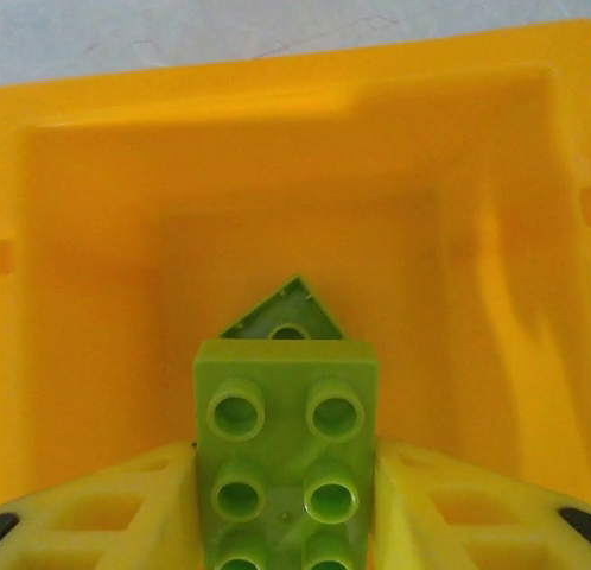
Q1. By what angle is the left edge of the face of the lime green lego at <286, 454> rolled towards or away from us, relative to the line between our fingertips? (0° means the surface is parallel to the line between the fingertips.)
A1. Away from us by 1 degree

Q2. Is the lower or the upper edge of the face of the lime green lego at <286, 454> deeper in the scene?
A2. The lower edge

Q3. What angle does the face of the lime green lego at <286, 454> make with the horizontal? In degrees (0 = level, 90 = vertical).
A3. 14 degrees

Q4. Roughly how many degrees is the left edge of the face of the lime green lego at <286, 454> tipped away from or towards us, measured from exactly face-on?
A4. 0 degrees

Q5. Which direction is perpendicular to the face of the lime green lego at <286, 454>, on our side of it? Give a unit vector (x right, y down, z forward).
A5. (0.02, 0.18, -0.98)

